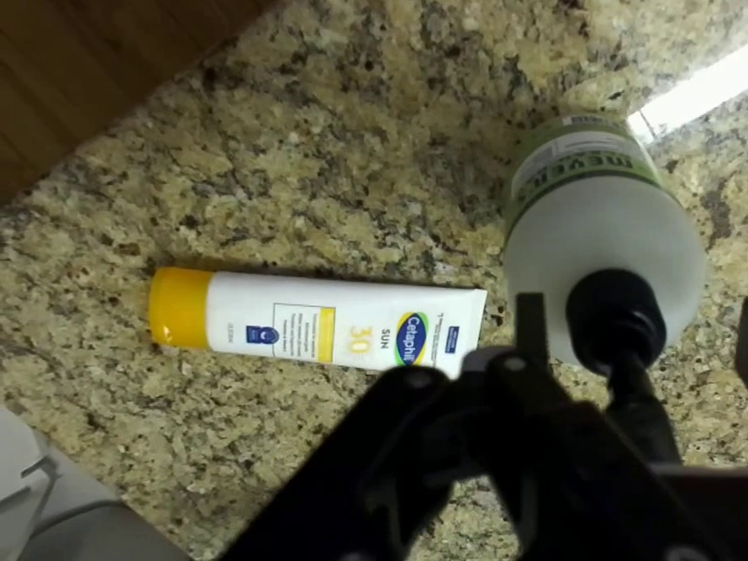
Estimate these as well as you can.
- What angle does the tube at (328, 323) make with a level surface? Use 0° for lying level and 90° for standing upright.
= 10 degrees.
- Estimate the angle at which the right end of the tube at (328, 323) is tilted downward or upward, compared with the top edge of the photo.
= 5 degrees down.
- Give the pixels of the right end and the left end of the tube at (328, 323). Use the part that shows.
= (482, 336) and (147, 306)
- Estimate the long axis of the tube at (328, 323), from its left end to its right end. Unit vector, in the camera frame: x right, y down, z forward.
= x=0.99, y=0.12, z=0.02
